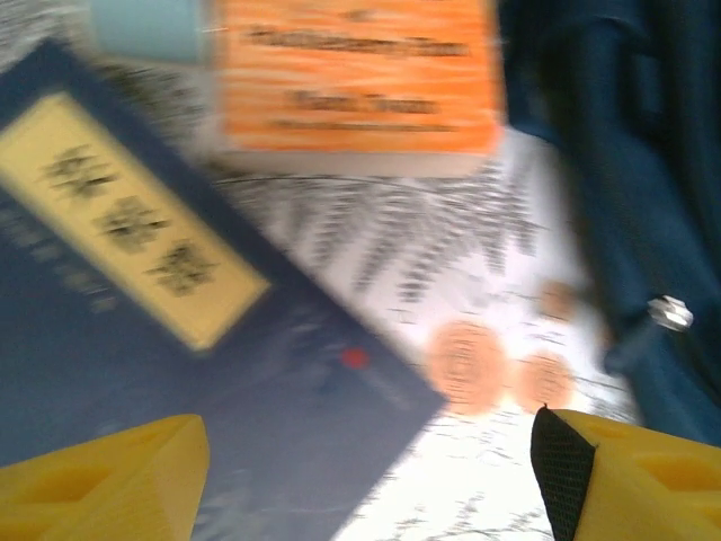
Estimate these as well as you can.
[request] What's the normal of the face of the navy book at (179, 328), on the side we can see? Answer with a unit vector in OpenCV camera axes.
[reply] [0.23, -0.08, -0.97]
